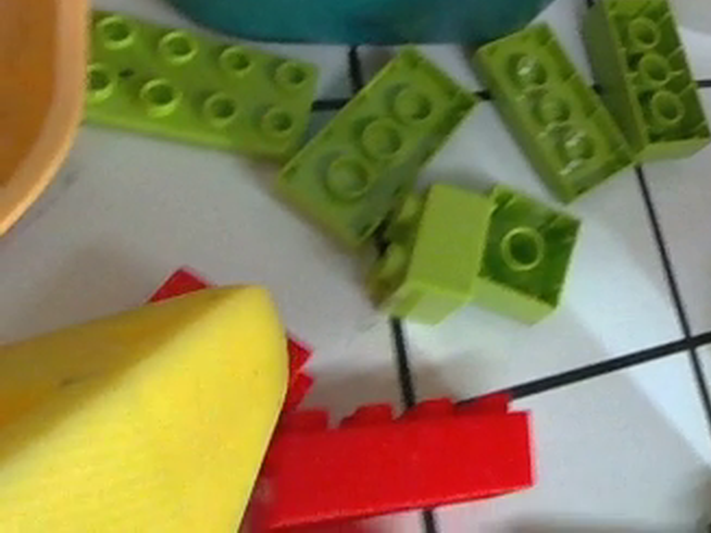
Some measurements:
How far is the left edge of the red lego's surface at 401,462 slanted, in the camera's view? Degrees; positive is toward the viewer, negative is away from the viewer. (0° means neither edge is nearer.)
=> 15
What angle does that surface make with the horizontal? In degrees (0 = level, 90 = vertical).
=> 1°
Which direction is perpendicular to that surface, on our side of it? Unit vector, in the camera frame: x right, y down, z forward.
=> x=0.22, y=-0.27, z=-0.94
